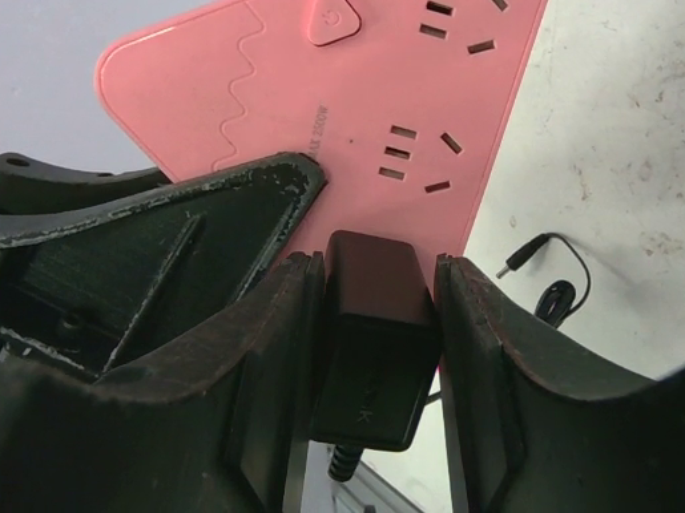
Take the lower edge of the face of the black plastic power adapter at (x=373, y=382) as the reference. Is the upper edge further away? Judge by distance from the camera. no
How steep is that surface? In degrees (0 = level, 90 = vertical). 68 degrees
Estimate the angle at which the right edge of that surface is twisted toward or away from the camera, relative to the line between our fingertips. away from the camera by 4 degrees
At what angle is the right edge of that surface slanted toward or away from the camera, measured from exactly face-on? away from the camera by 4 degrees
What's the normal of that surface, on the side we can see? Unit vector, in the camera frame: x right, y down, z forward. x=0.00, y=0.38, z=-0.92
